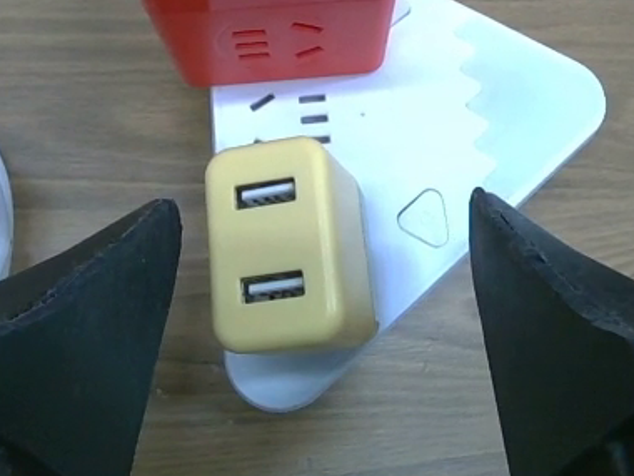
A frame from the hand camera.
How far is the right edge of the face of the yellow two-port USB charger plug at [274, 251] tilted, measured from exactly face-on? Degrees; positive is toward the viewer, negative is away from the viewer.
9
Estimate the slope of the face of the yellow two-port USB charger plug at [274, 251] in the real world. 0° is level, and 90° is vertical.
17°
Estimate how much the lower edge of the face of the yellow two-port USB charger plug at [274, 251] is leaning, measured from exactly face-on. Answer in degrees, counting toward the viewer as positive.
7
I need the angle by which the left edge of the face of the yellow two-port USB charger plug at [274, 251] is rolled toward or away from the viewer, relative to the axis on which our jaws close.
2° away from the viewer
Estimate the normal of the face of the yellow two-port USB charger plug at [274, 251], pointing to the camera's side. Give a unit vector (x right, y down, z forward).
x=-0.09, y=-0.15, z=-0.98
